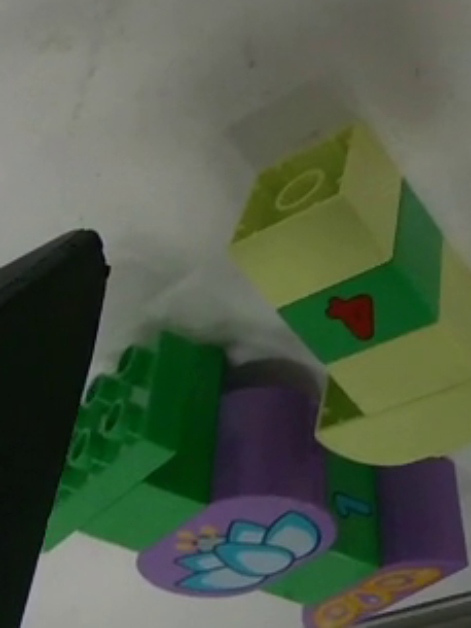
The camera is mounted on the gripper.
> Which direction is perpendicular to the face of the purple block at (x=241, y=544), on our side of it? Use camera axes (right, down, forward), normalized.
x=-0.10, y=0.75, z=-0.66
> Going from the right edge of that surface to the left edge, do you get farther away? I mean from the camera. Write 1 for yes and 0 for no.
1
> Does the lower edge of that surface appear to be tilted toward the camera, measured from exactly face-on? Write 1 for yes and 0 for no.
0
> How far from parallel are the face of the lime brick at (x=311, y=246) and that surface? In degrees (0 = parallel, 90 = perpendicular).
11°.
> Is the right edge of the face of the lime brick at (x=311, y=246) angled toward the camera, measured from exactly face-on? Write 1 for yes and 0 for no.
1
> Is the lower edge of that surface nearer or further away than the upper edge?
Further away.
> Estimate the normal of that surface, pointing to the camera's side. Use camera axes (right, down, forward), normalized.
x=-0.26, y=0.64, z=-0.72
